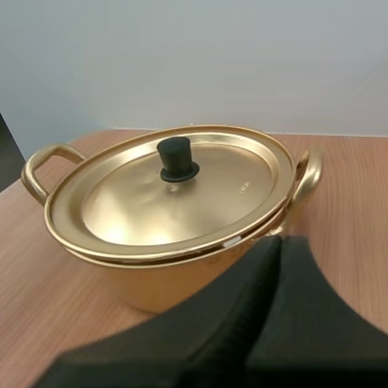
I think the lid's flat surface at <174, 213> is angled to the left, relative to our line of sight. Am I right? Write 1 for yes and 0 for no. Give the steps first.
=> Normal (right, down, forward): (-0.19, -0.78, -0.60)
Result: 1
